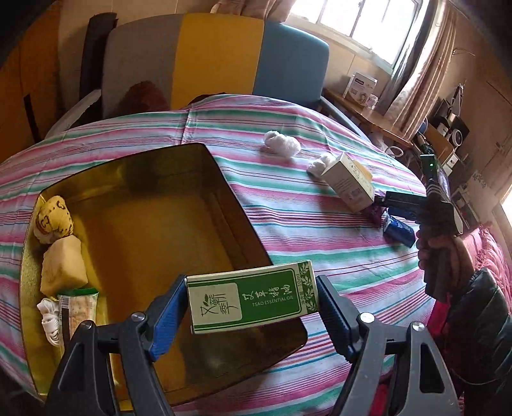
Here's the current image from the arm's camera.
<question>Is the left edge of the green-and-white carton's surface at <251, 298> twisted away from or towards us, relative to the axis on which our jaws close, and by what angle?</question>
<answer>4° towards us</answer>
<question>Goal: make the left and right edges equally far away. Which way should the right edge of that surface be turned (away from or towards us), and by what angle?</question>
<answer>turn it 5° towards us</answer>
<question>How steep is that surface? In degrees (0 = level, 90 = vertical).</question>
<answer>15°</answer>
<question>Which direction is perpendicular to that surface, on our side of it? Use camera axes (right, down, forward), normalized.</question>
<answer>(0.11, -0.45, -0.88)</answer>
